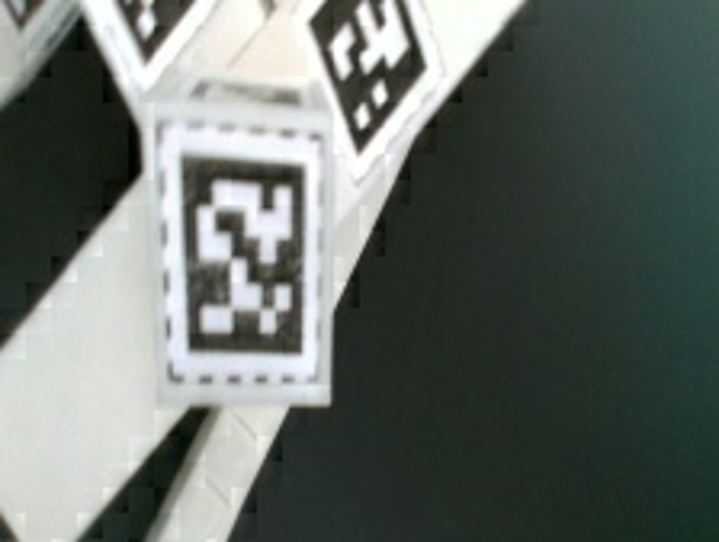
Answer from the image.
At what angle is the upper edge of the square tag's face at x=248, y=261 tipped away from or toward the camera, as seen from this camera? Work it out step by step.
Normal (right, down, forward): [0.13, 0.27, -0.95]
Result: 15 degrees toward.

